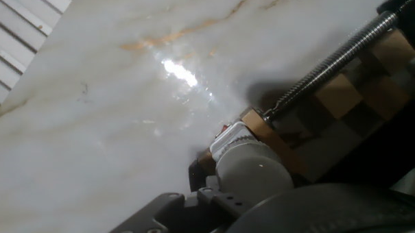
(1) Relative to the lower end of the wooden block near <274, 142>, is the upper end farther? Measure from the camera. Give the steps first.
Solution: Ends: upper <246, 113>; lower <304, 172>
Axis, lower to upper (right, down, forward): x=-0.70, y=-0.71, z=-0.10
Result: No
